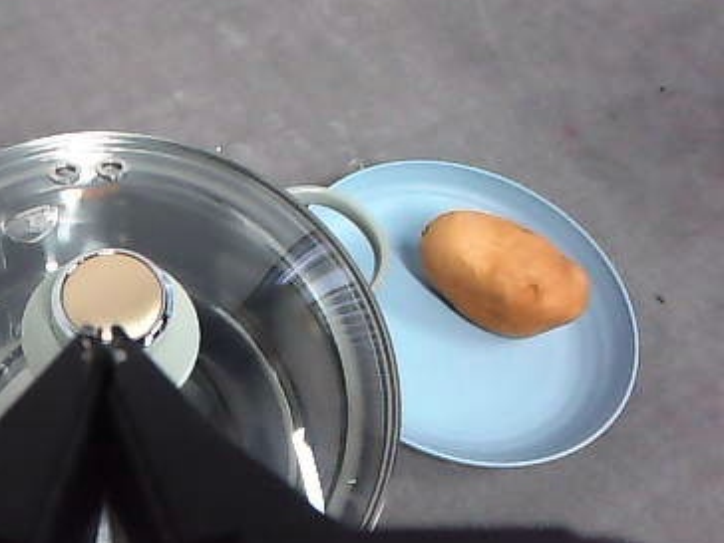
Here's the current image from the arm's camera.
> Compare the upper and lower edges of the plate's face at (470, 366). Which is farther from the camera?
Upper.
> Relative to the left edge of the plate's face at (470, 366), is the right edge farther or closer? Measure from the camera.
Farther.
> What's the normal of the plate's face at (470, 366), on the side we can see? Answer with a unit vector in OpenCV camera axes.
[0.22, -0.49, -0.84]
